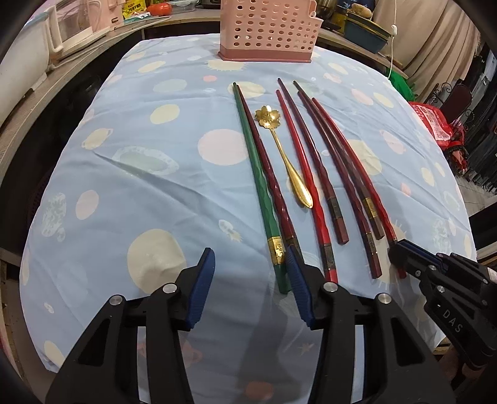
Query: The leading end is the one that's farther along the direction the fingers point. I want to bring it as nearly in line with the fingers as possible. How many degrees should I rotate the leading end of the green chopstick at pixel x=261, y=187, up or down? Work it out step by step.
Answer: Ends: upper x=233, y=82; lower x=286, y=293
Axis, lower to upper (right, down, forward): x=-0.18, y=-0.89, z=0.42
Fingers: x=-0.01, y=-0.27, z=0.96
Result: Turn it 49 degrees down.
